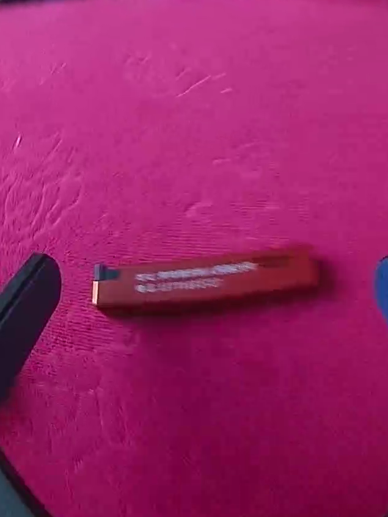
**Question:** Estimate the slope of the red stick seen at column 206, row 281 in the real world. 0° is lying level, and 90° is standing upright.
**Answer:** 1°

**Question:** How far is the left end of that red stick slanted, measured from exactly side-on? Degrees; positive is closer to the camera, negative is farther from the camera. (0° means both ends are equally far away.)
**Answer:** -3

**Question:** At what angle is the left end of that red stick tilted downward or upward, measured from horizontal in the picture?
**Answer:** down by 9°

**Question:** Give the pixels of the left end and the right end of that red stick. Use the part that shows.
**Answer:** column 91, row 294 and column 320, row 260

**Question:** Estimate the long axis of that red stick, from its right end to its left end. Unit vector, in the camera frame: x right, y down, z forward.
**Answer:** x=-0.99, y=0.15, z=0.06

